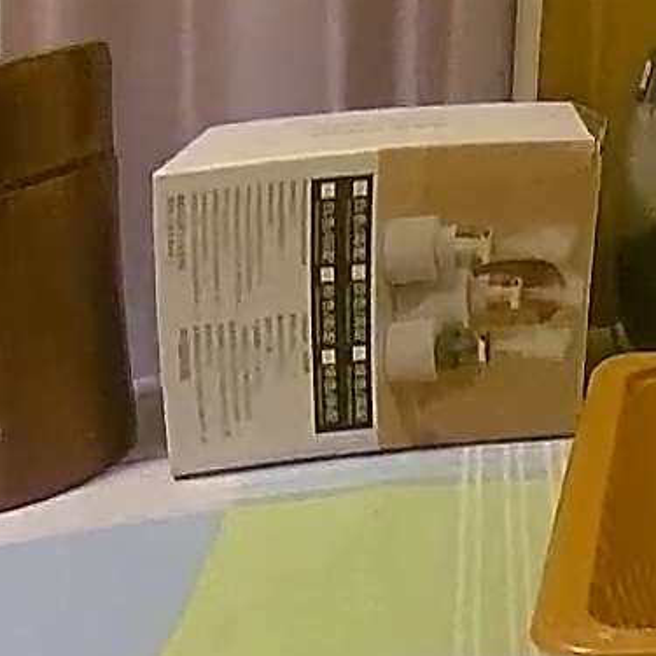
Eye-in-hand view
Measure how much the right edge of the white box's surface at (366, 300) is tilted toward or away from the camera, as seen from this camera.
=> Toward by 4°
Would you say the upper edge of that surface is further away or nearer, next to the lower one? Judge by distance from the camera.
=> Nearer
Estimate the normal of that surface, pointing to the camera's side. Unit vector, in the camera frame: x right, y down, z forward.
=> [-0.09, 0.24, -0.97]
